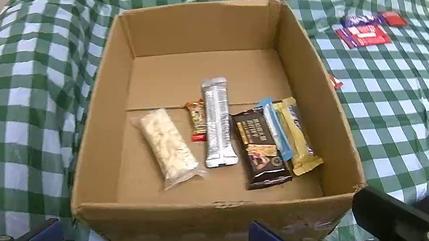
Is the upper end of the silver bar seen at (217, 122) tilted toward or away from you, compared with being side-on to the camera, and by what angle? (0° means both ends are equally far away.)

41° away.

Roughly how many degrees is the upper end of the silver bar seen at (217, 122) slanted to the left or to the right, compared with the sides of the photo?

5° left.

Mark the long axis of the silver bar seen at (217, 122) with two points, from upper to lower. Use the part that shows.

(213, 78) and (221, 167)

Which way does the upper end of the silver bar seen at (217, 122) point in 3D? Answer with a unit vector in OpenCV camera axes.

x=-0.05, y=-0.76, z=0.64

